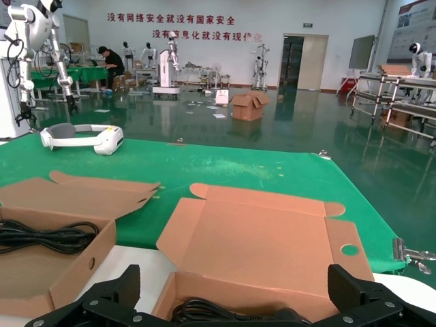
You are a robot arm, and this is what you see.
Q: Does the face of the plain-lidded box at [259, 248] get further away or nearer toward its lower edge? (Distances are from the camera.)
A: Nearer
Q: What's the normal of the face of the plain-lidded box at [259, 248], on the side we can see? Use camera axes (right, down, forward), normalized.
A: (0.05, -0.90, -0.44)
